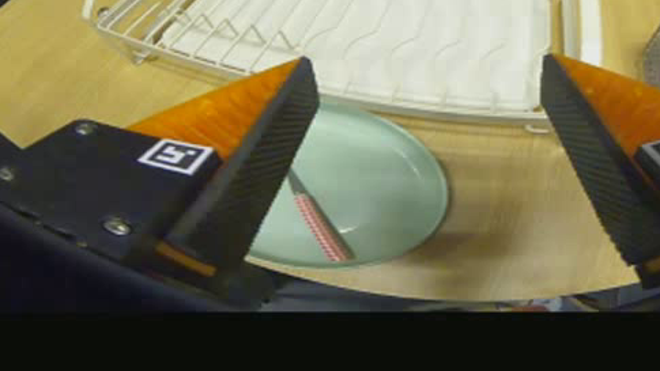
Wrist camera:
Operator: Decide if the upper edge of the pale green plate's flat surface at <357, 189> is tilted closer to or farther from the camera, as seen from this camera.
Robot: farther
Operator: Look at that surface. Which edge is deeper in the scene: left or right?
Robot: left
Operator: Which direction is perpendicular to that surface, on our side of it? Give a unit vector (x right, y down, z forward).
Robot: (-0.23, -0.32, -0.92)
